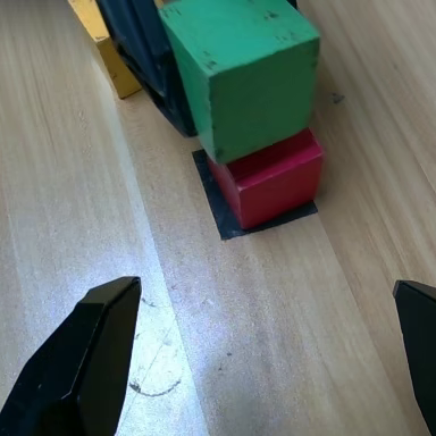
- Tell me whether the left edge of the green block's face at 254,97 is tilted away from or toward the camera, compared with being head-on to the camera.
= toward
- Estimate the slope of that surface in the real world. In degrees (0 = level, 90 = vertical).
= 82 degrees
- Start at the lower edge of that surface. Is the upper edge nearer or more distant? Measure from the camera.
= nearer
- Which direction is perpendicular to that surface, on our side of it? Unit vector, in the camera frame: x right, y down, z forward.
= (0.41, 0.72, -0.56)
